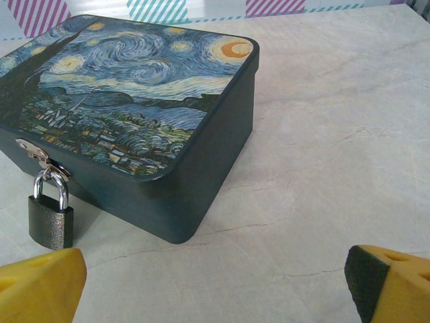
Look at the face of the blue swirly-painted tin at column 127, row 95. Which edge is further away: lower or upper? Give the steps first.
Normal (right, down, forward): [-0.07, -0.62, -0.78]
Result: upper
